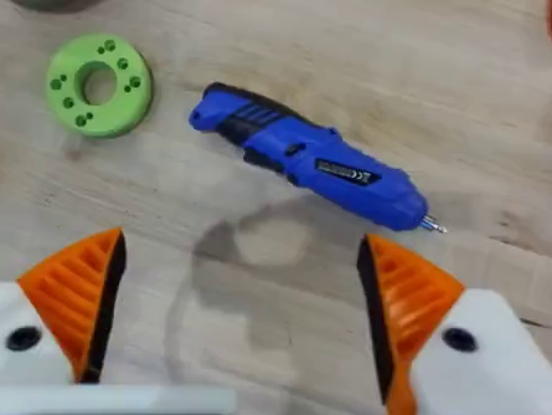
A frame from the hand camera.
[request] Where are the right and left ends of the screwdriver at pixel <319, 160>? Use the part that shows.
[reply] <446, 231> and <200, 94>
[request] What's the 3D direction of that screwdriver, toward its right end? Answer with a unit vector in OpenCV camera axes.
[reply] [0.86, 0.50, -0.03]
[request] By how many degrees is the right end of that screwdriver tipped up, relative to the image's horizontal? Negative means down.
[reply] -29
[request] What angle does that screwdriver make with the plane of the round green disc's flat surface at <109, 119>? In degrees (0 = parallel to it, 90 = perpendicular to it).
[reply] 4°
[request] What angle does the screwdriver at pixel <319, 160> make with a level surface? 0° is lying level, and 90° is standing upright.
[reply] 3°
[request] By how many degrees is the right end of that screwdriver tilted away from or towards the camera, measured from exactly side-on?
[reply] 0°
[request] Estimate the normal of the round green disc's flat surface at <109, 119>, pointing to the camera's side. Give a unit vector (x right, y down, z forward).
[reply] [0.05, -0.01, -1.00]
